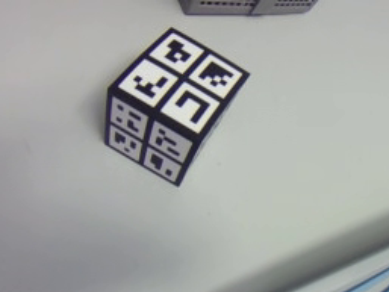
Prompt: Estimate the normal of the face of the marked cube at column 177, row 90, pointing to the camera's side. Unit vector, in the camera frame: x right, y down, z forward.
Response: [0.23, -0.46, -0.86]

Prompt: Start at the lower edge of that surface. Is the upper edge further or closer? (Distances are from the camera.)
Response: further

